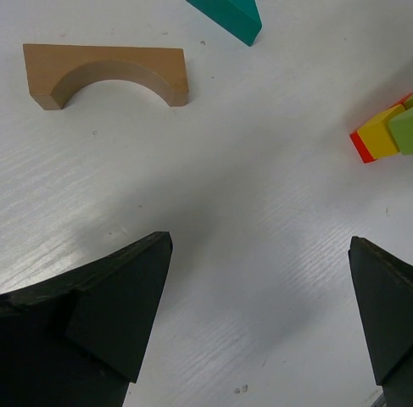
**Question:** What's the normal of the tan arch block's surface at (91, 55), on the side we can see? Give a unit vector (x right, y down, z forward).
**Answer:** x=0.18, y=-0.01, z=-0.98

